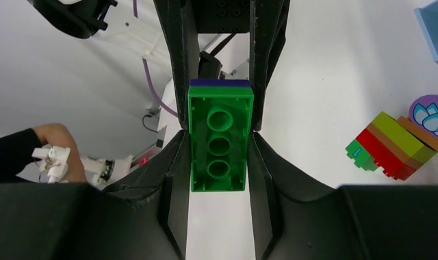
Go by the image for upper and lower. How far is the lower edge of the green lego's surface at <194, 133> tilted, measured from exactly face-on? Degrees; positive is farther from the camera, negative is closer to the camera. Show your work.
Normal (right, down, forward): [0.03, 0.48, -0.88]
Result: 29
